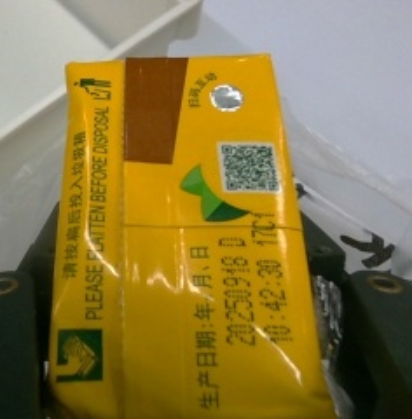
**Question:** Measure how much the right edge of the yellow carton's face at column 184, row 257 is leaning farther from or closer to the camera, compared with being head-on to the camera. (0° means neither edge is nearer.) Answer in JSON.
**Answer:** {"direction": "farther", "degrees": 1}

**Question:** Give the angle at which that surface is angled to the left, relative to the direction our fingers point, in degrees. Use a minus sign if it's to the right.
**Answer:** 5

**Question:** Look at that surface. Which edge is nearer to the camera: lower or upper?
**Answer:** The lower edge

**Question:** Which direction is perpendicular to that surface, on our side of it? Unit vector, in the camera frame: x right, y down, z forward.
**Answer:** (0.07, -0.36, -0.93)

